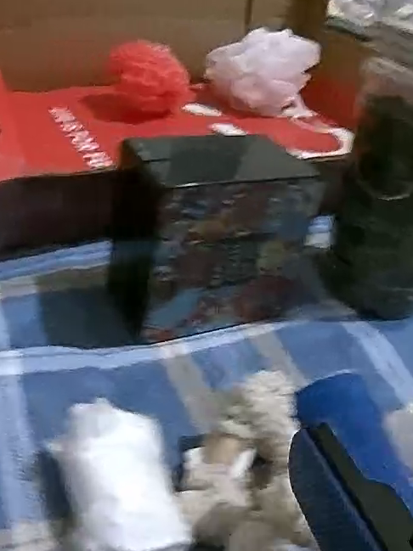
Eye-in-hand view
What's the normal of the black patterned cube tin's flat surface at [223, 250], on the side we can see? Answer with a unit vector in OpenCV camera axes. x=0.45, y=0.57, z=-0.68
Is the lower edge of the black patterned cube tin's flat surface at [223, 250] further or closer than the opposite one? Further.
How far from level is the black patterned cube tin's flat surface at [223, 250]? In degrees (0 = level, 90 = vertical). 90 deg.
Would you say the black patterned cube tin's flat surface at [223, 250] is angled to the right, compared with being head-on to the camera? Yes.
